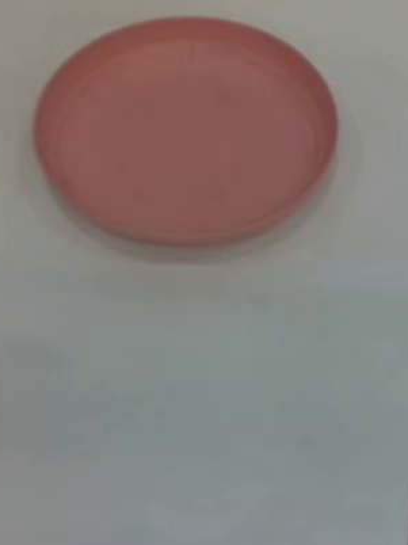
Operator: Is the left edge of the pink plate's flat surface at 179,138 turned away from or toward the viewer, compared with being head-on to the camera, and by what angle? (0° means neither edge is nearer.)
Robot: 4° away
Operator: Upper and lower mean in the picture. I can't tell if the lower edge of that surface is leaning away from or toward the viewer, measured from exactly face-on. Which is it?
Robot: toward
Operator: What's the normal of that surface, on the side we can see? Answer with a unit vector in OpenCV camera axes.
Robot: [-0.03, -0.57, -0.82]
